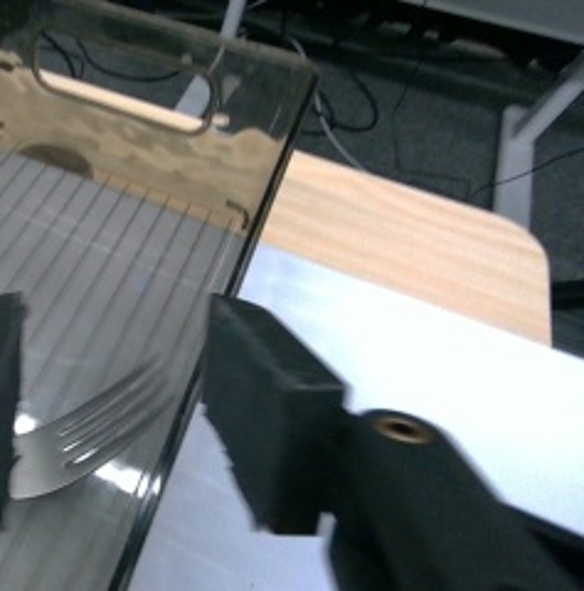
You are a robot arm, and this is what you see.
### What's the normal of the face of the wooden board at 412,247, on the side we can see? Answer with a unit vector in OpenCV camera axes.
x=0.36, y=-0.53, z=-0.77

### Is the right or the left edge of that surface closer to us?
The left edge.

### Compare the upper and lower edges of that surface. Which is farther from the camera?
The upper edge.

